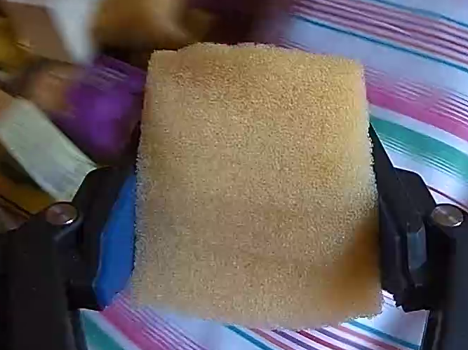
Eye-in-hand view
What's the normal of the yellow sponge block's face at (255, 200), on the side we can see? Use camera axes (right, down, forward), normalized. x=-0.10, y=-0.08, z=-0.99
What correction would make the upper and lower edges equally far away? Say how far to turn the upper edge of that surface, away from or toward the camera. Turn it 1 degree toward the camera.
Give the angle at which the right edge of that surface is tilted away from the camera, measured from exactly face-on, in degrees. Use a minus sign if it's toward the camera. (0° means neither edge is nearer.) -3
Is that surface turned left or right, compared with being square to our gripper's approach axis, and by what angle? 5 degrees left.
